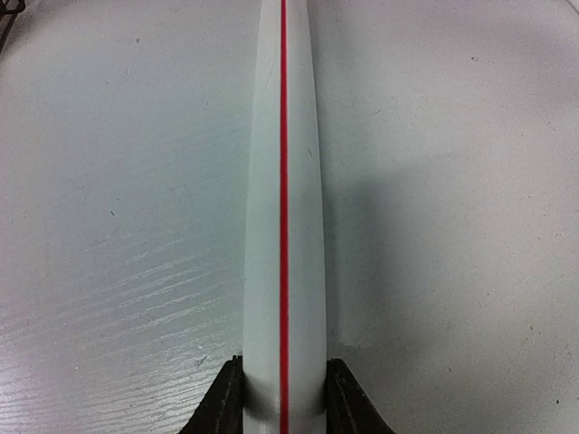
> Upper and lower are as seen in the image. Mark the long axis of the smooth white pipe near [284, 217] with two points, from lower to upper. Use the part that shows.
[283, 433] and [284, 0]
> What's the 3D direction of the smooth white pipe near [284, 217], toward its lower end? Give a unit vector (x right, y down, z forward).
[0.00, 0.94, -0.35]
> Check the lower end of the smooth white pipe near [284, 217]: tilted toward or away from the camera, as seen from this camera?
Toward.
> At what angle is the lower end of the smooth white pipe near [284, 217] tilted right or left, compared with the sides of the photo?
0°.
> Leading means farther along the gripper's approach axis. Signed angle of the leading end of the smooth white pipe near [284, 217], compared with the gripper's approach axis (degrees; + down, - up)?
-43
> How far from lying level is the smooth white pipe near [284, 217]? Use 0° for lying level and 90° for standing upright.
1°.
